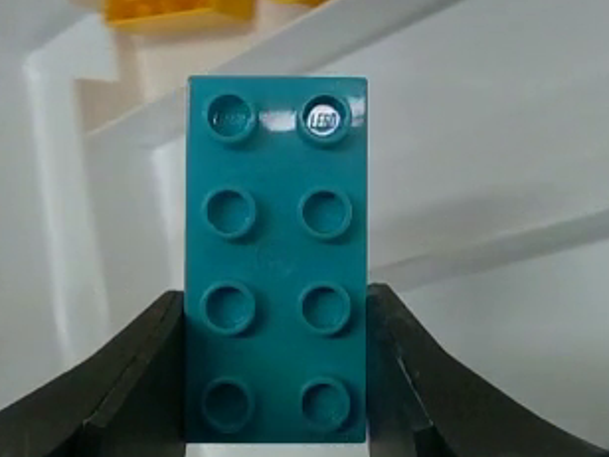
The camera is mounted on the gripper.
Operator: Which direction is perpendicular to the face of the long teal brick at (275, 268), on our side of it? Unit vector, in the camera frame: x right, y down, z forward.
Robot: (0.02, -0.02, -1.00)
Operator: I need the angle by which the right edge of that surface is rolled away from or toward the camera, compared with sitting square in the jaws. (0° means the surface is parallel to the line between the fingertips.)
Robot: 2° away
